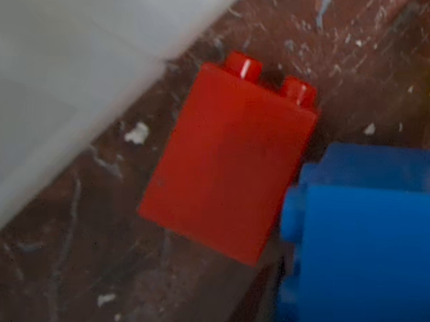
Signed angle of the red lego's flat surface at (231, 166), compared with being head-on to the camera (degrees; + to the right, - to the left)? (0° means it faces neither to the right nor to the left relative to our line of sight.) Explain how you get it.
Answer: Normal (right, down, forward): [-0.31, 0.20, -0.93]
Result: -16
